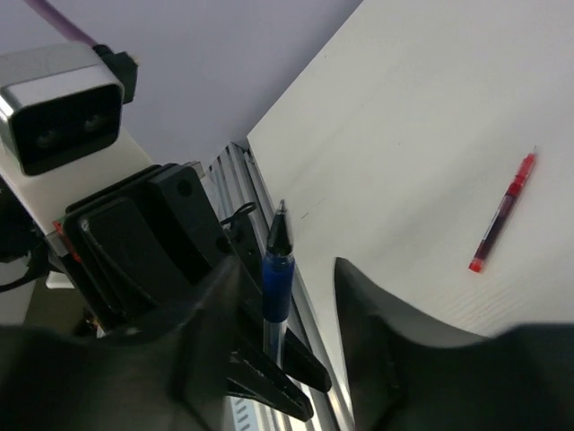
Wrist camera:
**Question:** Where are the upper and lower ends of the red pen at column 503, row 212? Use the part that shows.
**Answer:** column 536, row 148 and column 473, row 270

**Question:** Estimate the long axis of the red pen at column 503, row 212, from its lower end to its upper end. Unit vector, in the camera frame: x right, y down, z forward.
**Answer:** x=0.47, y=-0.88, z=0.02

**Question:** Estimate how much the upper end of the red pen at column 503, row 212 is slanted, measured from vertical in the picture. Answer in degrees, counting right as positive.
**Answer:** 27

